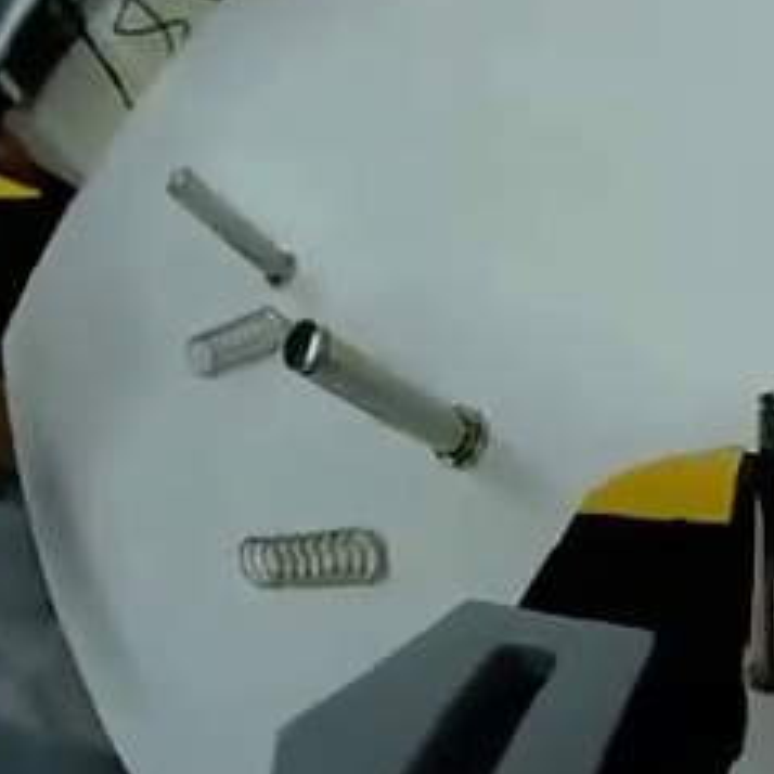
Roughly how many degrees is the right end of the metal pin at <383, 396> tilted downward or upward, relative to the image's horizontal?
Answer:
30 deg down
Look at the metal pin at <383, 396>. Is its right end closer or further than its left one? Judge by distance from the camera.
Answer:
further
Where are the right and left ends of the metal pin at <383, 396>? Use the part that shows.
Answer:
<483, 449> and <288, 336>
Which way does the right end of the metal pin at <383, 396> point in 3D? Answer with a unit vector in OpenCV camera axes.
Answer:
x=0.65, y=0.36, z=0.67
